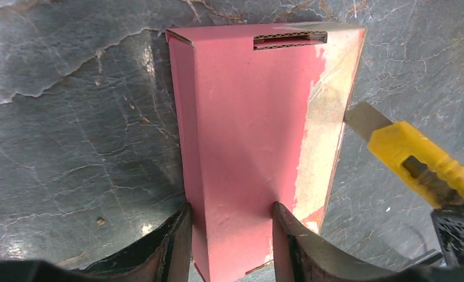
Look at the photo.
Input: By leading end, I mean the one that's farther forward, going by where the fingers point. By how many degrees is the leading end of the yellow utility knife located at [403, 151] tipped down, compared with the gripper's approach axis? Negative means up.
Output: -11
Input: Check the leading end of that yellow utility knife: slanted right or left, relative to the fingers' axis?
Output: Left
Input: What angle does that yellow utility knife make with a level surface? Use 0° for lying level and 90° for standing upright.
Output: 67°
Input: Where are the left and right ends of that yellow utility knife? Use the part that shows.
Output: [352, 106] and [462, 204]
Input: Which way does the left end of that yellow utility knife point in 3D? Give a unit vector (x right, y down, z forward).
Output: x=-0.54, y=-0.68, z=0.50
